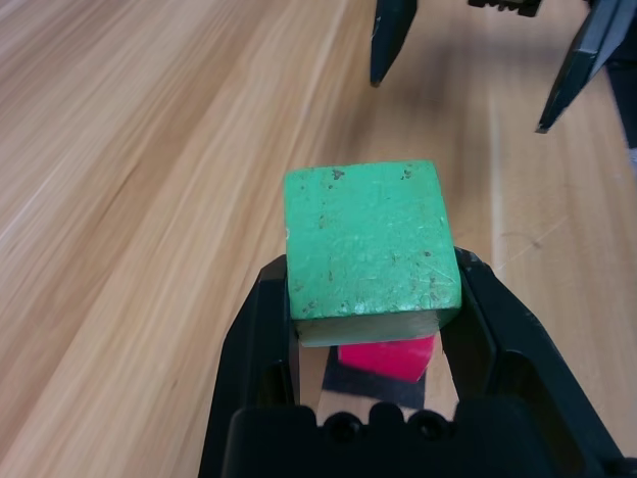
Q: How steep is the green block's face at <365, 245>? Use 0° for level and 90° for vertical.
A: 11 degrees
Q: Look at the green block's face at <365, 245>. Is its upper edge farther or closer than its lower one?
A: farther
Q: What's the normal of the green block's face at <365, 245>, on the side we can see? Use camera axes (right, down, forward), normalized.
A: (-0.05, -0.39, -0.92)
